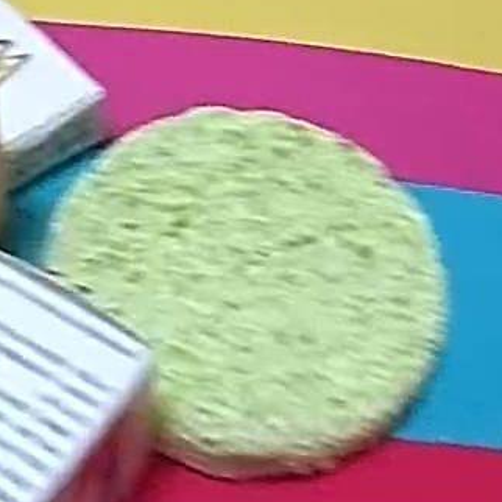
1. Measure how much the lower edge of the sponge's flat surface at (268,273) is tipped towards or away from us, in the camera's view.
Towards us by 34 degrees
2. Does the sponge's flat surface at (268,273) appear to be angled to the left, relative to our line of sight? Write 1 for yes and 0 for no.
0
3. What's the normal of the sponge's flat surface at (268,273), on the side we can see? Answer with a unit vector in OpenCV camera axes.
x=0.12, y=-0.57, z=-0.81
